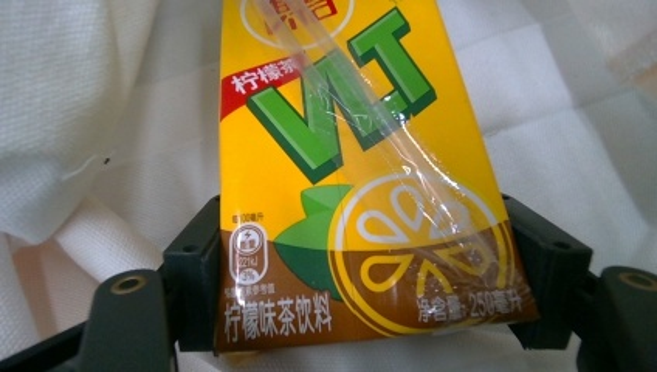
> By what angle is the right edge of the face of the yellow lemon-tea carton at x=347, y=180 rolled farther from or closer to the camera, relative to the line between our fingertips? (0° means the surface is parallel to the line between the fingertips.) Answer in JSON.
{"direction": "closer", "degrees": 1}
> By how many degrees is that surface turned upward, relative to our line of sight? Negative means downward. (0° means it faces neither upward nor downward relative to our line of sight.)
21
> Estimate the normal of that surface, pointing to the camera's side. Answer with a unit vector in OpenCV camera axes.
[-0.01, -0.35, -0.94]
